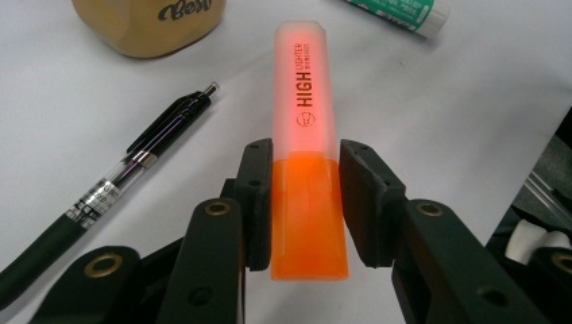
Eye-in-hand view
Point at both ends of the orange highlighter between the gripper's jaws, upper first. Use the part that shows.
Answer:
(298, 21) and (310, 280)
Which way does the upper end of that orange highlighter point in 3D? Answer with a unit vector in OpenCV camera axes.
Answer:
x=-0.01, y=-0.87, z=0.48
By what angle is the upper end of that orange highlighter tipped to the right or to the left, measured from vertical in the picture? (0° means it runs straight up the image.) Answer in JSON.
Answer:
{"direction": "left", "degrees": 3}
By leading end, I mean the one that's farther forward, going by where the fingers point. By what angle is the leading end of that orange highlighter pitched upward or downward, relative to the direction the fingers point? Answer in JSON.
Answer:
{"direction": "up", "degrees": 43}
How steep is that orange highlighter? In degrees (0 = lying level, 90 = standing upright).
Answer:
7°
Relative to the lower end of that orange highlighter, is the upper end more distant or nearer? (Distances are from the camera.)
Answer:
more distant
